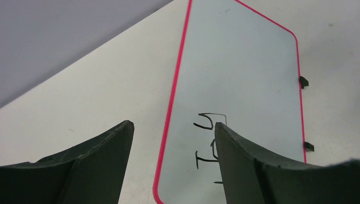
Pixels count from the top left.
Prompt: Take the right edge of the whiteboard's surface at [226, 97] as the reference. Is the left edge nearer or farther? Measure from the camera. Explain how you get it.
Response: Normal (right, down, forward): (0.41, -0.26, -0.87)
Result: nearer

